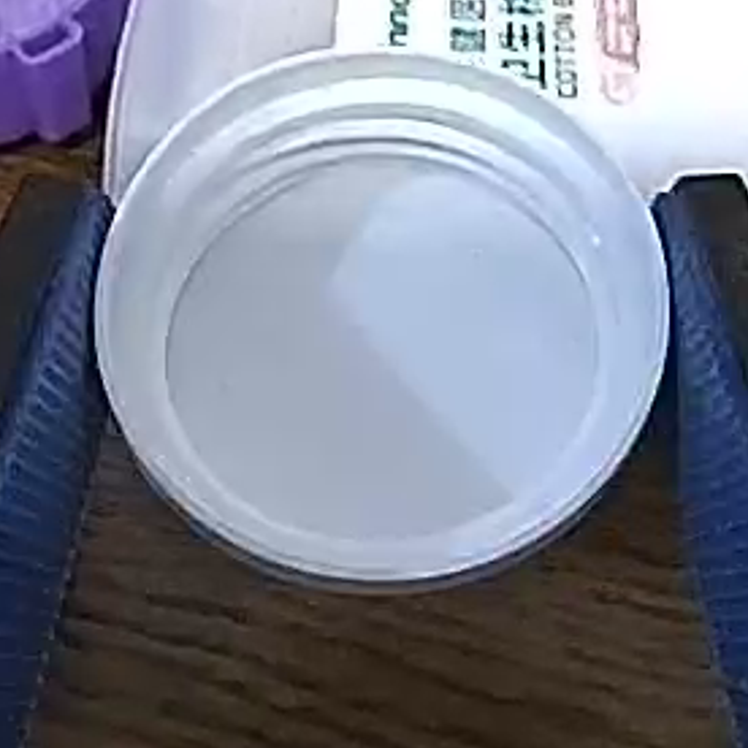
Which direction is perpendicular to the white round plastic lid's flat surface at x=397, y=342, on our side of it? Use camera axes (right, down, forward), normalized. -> [-0.05, -0.29, -0.96]
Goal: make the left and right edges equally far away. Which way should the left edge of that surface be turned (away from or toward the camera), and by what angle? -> Turn it 2 degrees toward the camera
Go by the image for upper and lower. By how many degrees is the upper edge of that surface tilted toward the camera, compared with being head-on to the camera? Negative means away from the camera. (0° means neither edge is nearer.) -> -18
